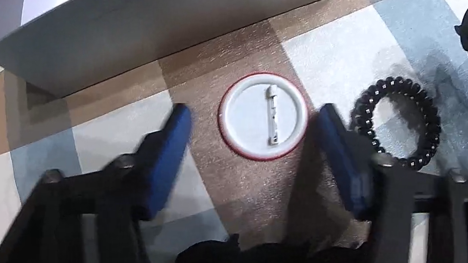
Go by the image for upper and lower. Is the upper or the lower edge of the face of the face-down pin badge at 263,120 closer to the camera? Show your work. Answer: Normal (right, down, forward): x=-0.06, y=-0.12, z=-0.99
Result: lower
